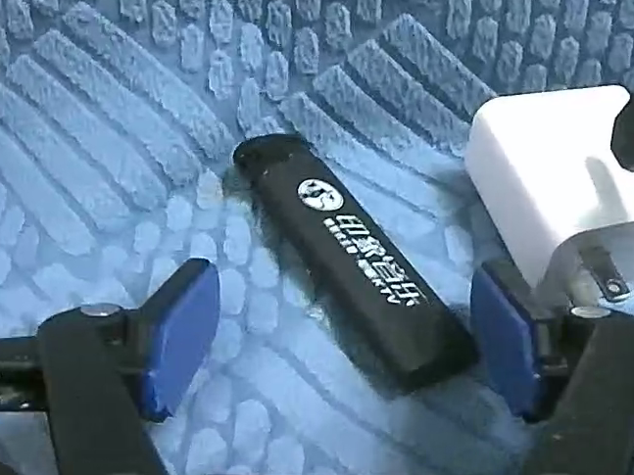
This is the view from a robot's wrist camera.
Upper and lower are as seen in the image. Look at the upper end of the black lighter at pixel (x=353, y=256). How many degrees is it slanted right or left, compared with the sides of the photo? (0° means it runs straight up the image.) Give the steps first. Ends: upper (x=254, y=133); lower (x=454, y=377)
Result: Left by 39 degrees
